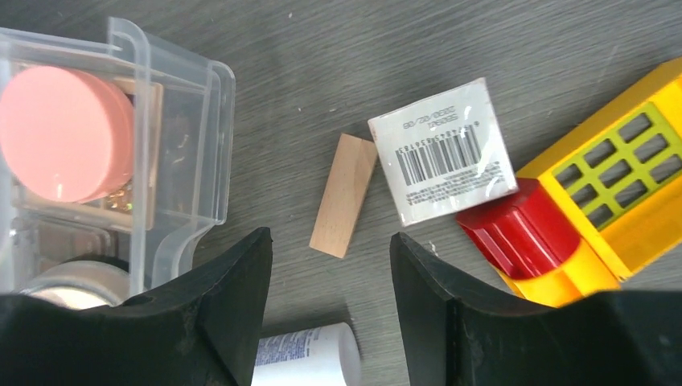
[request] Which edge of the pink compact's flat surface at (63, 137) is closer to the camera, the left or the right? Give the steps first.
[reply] Normal (right, down, forward): [-0.14, 0.17, -0.98]
Result: The right edge
